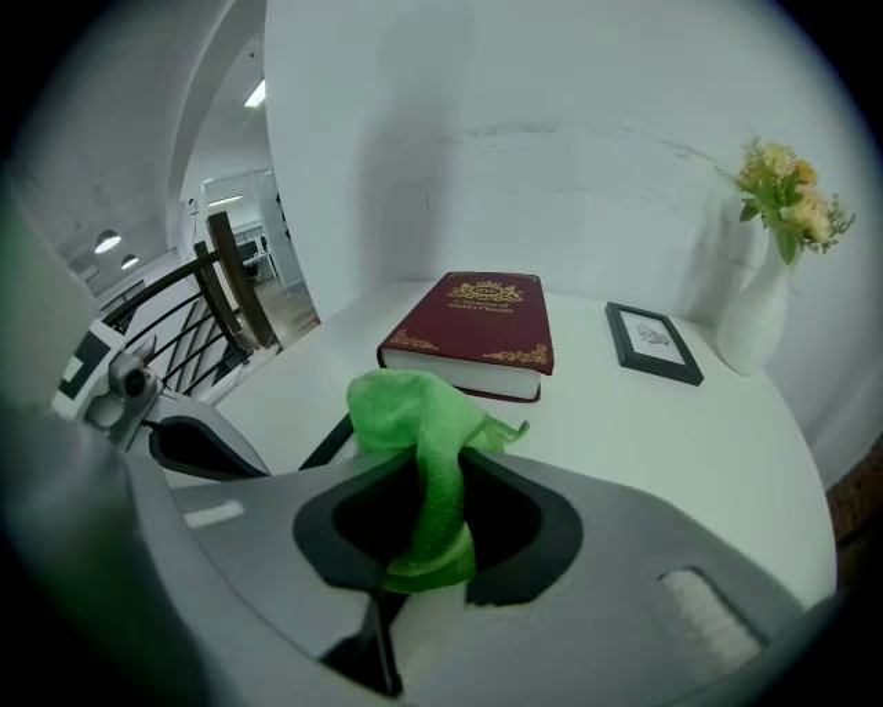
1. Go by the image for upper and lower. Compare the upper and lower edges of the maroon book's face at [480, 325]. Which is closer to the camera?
Lower
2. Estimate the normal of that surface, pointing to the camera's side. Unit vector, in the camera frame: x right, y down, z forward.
x=-0.11, y=-0.77, z=-0.62
